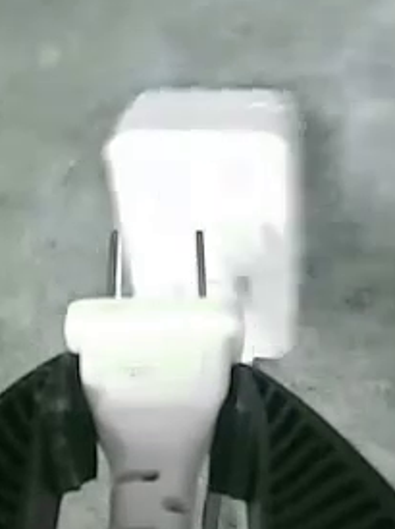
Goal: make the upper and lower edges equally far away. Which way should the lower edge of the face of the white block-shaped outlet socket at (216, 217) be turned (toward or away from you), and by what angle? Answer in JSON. {"turn": "toward", "degrees": 29}
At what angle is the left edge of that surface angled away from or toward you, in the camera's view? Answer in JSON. {"direction": "away", "degrees": 5}
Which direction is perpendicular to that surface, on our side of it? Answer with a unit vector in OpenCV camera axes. x=-0.09, y=0.52, z=-0.85
